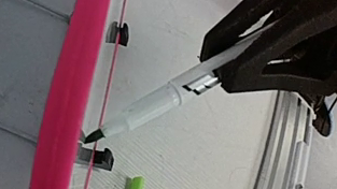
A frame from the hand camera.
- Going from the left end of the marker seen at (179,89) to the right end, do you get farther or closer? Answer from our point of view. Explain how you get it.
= Ends: right (269,28); left (86,145)
Axis, left to right (right, down, forward): x=0.82, y=-0.51, z=0.25
Result: farther
